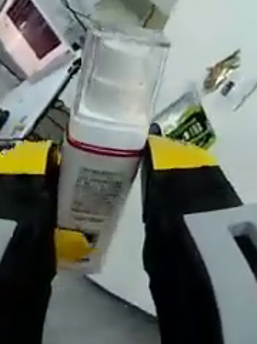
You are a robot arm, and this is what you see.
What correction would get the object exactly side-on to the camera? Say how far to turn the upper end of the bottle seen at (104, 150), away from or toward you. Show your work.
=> Ends: upper (124, 26); lower (80, 271)
Axis, lower to upper (right, down, forward): [0.17, -0.84, -0.51]
Result: turn it away from me by 33 degrees
